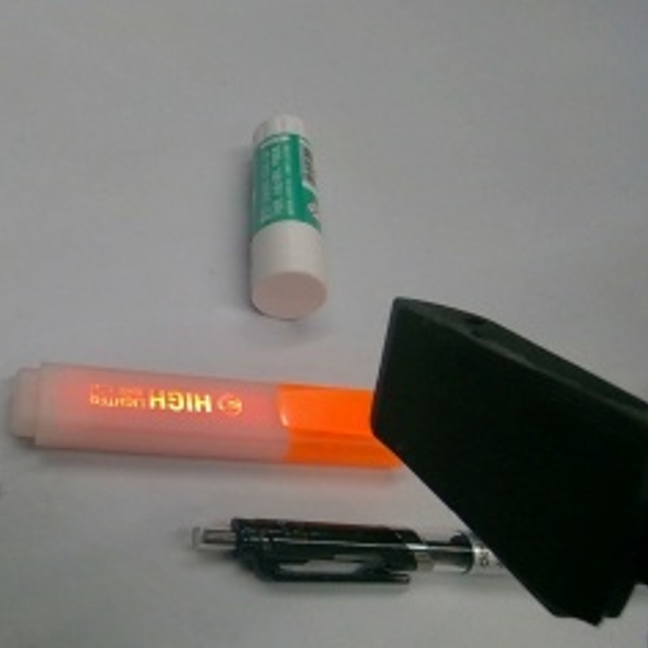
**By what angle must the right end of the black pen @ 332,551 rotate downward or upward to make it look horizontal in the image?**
turn it upward by 4°

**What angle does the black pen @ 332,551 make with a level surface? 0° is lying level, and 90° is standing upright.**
1°

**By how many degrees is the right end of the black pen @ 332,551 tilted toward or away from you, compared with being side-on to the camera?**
away from me by 30°

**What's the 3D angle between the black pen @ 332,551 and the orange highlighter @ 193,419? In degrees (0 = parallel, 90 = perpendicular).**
0°

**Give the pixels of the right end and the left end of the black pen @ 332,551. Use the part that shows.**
498,562 and 193,543

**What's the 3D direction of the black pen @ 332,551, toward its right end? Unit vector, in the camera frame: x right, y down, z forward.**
x=0.88, y=0.10, z=0.47

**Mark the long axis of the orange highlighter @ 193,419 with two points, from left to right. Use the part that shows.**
10,402 and 399,437

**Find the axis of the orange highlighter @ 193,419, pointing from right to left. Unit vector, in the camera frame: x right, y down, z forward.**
x=-0.88, y=-0.10, z=-0.47

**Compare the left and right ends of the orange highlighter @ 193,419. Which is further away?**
the right end

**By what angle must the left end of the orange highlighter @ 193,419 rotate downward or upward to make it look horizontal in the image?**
turn it downward by 5°

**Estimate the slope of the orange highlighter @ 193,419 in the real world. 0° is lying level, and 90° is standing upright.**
1°

